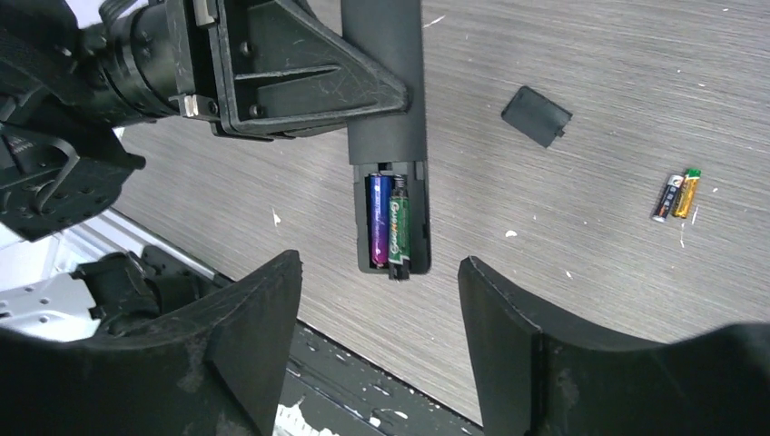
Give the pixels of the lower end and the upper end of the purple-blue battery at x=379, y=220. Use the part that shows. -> x=378, y=267 and x=380, y=174
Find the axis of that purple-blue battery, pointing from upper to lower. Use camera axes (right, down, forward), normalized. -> x=-0.01, y=1.00, z=0.04
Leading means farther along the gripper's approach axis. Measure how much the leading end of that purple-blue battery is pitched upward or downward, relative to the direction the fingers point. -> Up by 42°
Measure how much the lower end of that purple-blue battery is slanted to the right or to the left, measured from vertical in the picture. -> Left by 1°
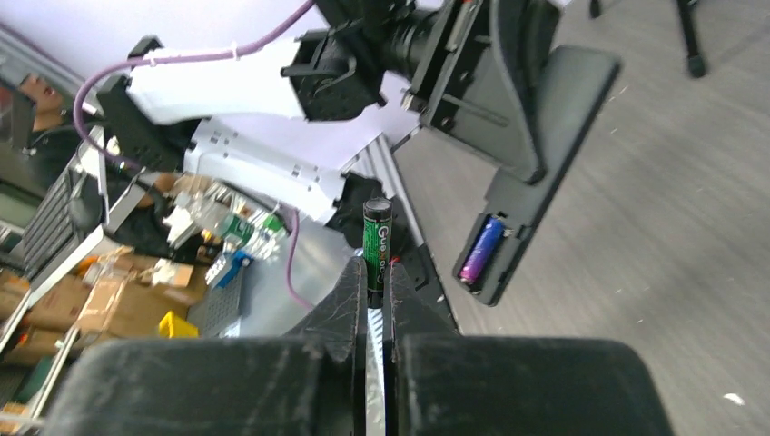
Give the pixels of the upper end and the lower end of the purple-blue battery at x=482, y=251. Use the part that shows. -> x=499, y=218 and x=464, y=283
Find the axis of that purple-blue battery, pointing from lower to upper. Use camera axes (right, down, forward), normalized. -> x=0.37, y=-0.86, z=-0.35
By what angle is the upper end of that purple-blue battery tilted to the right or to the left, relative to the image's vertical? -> Right by 29°
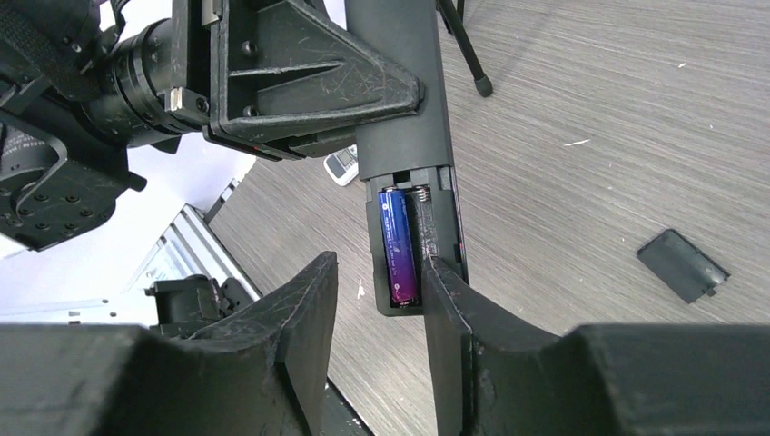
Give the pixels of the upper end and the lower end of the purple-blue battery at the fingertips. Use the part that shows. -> x=390, y=188 and x=405, y=303
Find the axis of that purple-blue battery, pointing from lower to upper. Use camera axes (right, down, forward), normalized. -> x=-0.13, y=-0.99, z=0.08
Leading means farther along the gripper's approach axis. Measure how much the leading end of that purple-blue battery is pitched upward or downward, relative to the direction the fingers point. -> Up by 35°
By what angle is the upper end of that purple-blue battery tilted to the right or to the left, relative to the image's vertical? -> Left by 7°
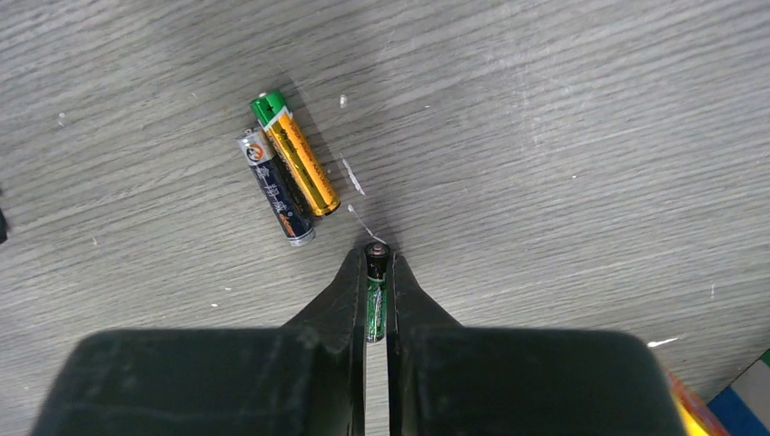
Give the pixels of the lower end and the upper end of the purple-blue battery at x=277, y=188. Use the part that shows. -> x=306, y=243 and x=247, y=129
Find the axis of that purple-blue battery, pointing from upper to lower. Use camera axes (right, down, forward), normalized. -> x=0.33, y=0.84, z=0.43
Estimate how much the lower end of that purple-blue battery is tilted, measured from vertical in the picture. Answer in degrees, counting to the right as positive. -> 27
